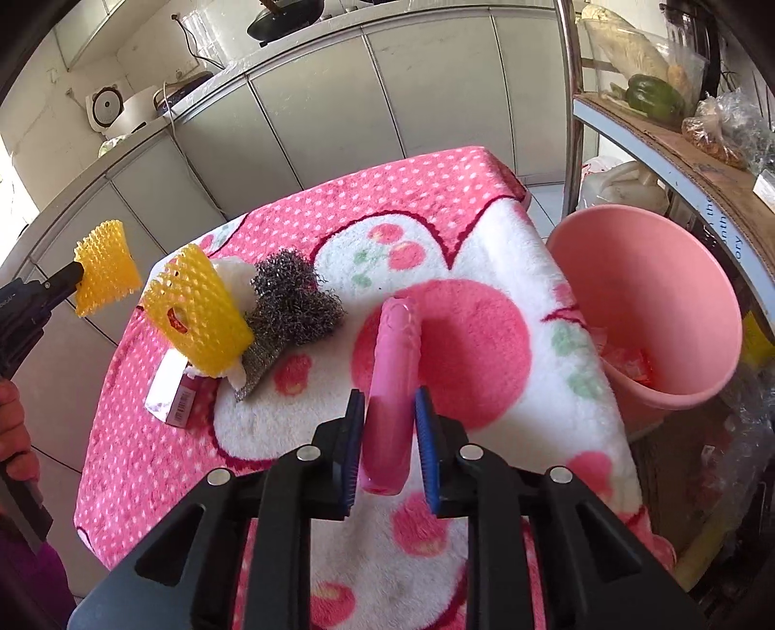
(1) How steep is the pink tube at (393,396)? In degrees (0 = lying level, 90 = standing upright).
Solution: 10 degrees
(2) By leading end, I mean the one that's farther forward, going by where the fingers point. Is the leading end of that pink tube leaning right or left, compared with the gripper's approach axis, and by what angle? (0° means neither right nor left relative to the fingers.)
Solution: 7 degrees right
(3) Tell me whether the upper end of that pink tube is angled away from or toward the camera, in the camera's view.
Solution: Away
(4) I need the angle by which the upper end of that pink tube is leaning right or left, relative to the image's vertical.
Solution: 6 degrees right
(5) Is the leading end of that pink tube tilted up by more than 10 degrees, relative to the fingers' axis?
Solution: Yes
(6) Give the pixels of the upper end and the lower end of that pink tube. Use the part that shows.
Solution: (404,297) and (382,494)
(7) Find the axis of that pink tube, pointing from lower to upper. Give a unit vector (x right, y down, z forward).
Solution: [0.11, -0.68, 0.73]
